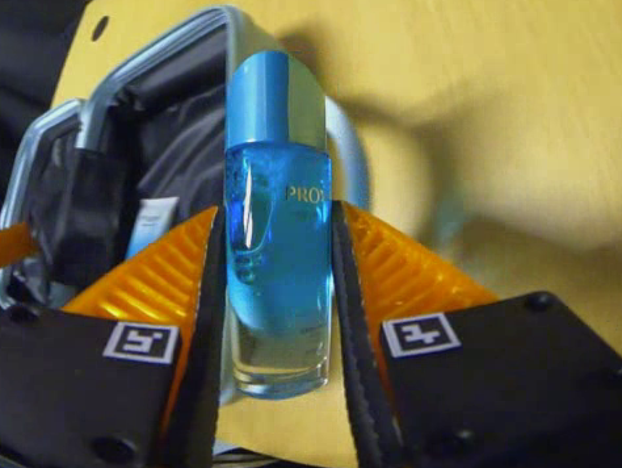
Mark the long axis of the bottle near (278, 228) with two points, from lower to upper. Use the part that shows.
(281, 398) and (275, 51)
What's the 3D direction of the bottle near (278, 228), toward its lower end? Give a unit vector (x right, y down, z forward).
[0.04, 1.00, 0.03]
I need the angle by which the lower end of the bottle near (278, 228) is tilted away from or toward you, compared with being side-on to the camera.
1 deg away
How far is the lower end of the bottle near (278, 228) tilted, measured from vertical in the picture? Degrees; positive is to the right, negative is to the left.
1
